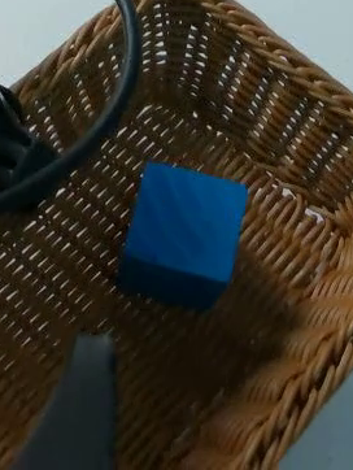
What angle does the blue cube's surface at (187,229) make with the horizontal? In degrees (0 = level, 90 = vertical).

5°

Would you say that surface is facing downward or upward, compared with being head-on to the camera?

upward

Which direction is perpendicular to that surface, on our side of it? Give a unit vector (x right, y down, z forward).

(0.09, -0.38, -0.92)

